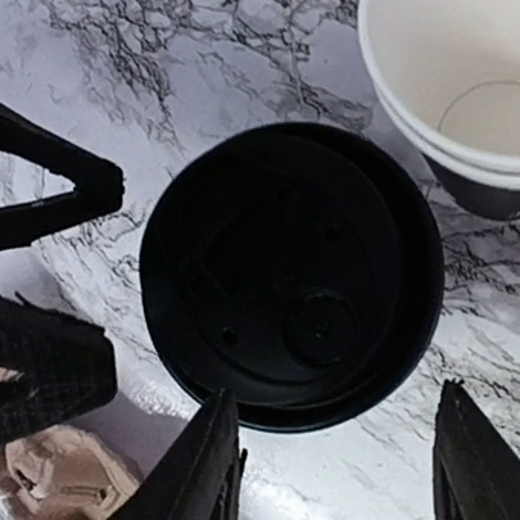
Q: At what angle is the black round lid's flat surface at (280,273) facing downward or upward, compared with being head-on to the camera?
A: up by 4°
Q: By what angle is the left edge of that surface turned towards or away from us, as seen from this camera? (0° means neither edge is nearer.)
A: away by 20°
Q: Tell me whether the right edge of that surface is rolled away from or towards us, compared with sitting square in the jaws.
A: towards
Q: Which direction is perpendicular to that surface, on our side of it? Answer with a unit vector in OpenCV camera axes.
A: (-0.37, -0.10, -0.92)
